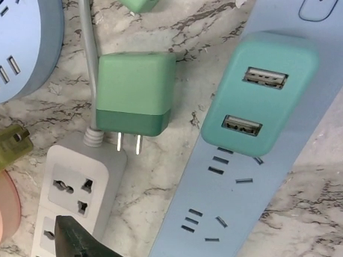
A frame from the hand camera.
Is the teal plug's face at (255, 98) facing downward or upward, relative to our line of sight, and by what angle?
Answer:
Downward by 11 deg.
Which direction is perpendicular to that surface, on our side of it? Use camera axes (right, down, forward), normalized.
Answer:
x=-0.24, y=0.25, z=-0.94
